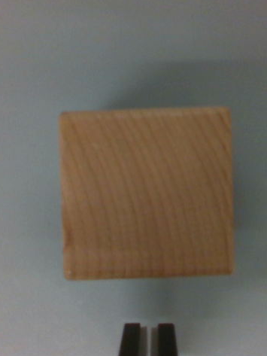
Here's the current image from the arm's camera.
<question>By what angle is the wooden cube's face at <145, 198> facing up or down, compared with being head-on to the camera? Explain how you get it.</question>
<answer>Normal (right, down, forward): (-0.01, 0.02, -1.00)
Result: Down by 4°</answer>
